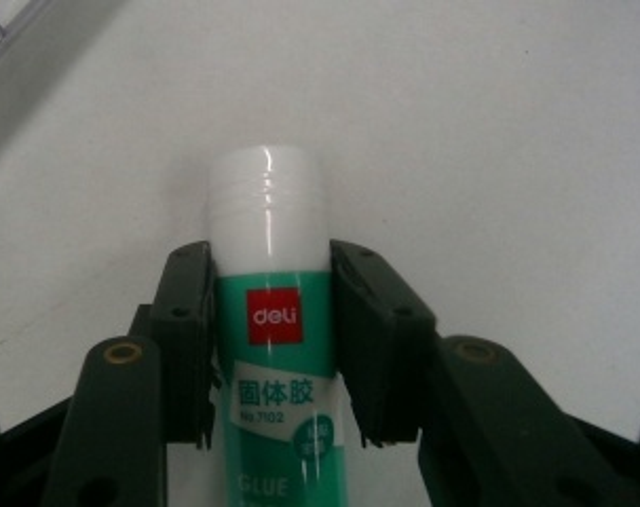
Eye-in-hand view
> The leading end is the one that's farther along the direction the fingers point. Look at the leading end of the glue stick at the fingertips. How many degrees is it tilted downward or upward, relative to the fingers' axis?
up by 65 degrees
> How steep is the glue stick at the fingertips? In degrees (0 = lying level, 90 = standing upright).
0 degrees
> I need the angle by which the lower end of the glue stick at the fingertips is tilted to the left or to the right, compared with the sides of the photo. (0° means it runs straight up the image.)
right by 4 degrees
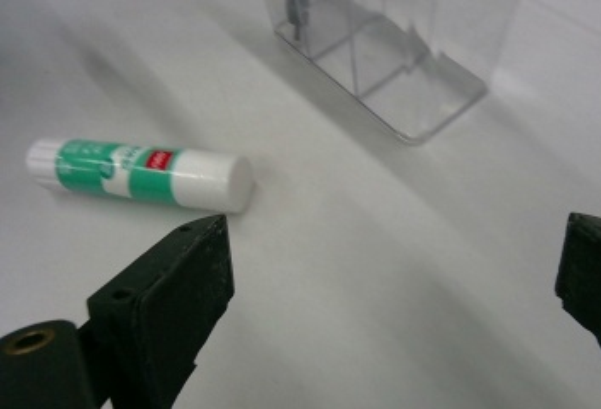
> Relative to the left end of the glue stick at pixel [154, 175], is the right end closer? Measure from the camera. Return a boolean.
true
